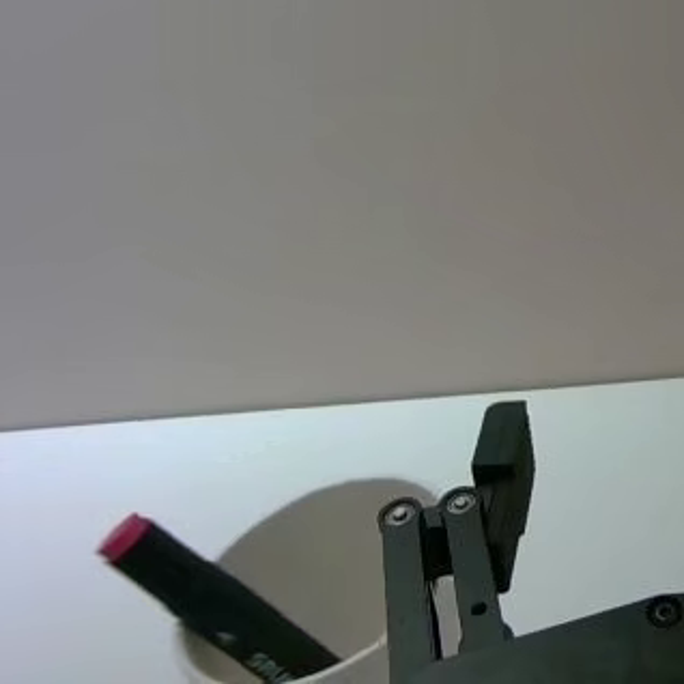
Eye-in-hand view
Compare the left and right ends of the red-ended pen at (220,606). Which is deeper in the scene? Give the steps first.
Ends: left (110,534); right (326,675)
Axis, right to left (right, down, forward): x=-0.68, y=-0.65, z=-0.34
Result: the right end
